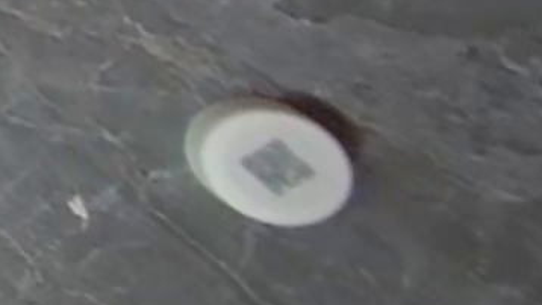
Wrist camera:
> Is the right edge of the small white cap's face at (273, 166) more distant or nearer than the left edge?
more distant
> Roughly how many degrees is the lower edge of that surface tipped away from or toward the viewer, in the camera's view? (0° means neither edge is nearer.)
away by 16 degrees
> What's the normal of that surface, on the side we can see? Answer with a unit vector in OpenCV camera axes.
[0.29, 0.25, -0.92]
